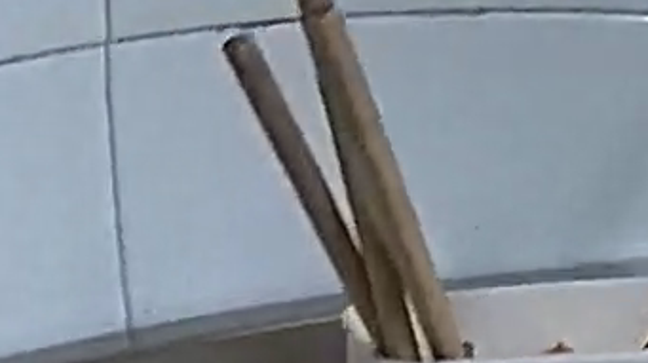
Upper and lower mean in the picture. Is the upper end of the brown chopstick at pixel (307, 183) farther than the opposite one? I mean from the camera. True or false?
False.
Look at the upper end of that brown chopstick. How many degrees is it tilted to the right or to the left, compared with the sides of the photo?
26° left.
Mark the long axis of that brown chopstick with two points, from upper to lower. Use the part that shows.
(235, 34) and (381, 333)
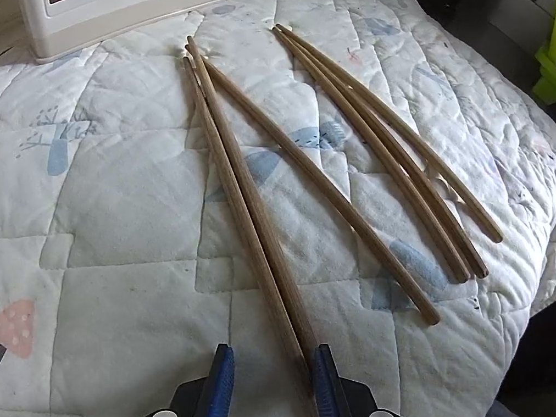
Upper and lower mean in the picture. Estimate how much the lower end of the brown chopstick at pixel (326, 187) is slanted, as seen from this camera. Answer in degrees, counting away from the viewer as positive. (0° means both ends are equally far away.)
-22
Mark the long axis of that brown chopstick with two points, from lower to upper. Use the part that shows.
(436, 323) and (203, 62)
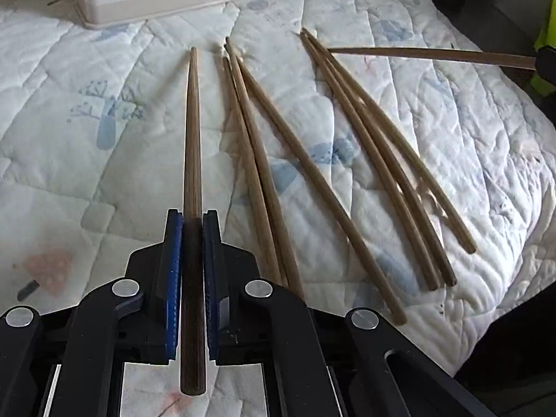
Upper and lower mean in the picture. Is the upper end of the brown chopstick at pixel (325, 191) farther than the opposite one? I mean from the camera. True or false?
True.
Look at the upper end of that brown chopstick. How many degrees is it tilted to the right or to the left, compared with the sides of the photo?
32° left.
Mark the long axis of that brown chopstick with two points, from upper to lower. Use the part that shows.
(236, 63) and (402, 324)
